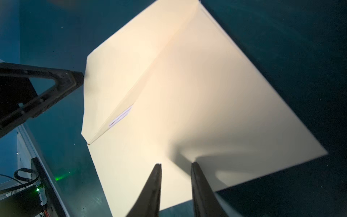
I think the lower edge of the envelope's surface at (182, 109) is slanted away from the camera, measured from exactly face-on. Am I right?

Yes.

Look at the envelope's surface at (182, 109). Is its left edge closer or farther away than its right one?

Farther away.

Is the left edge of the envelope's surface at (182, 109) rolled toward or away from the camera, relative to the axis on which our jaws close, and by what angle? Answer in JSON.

{"direction": "away", "degrees": 29}

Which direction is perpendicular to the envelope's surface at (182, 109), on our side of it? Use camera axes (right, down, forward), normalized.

(-0.50, 0.12, -0.86)

